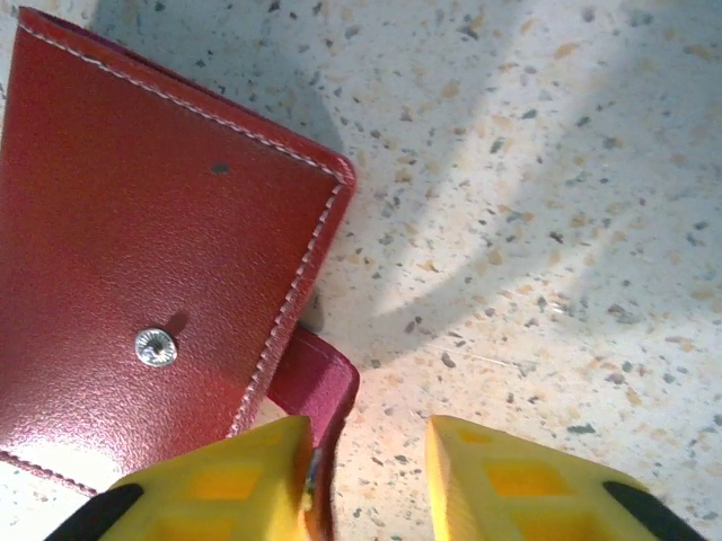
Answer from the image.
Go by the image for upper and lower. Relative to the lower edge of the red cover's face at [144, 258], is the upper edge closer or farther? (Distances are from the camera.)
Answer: closer
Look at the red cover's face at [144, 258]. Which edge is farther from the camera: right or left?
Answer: the left edge
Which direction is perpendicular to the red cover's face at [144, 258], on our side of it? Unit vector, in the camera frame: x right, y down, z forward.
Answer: x=-0.09, y=0.22, z=-0.97
